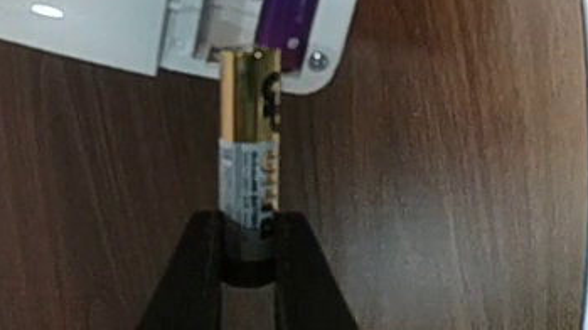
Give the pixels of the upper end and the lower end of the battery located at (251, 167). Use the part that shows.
(252, 49) and (249, 285)
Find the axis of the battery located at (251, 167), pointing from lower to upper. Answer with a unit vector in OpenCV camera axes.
(0.02, -0.98, -0.21)
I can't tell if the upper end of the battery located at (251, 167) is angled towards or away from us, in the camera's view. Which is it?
towards
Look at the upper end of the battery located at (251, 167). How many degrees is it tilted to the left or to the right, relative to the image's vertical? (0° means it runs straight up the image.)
right by 1 degree
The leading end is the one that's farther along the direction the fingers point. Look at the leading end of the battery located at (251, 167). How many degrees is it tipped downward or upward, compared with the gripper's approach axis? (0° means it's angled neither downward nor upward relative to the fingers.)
up by 56 degrees
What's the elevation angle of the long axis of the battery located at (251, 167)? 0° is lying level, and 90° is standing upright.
8 degrees
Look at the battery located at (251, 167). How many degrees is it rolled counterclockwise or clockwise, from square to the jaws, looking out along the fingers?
CW by 1 degree
